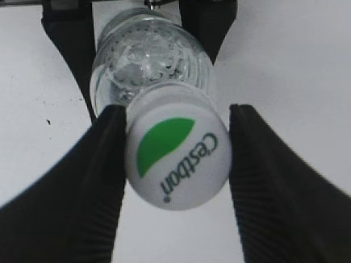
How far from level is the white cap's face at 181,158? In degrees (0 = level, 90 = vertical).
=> 9 degrees
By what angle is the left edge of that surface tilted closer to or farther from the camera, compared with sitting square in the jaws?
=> 0 degrees
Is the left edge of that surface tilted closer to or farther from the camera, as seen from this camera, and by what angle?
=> 1 degree closer to the camera
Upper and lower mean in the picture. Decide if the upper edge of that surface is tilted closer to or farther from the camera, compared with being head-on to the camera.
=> closer to the camera
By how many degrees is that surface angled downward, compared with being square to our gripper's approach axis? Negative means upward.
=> -15
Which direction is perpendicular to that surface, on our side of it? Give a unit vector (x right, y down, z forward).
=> (0.01, 0.35, -0.94)
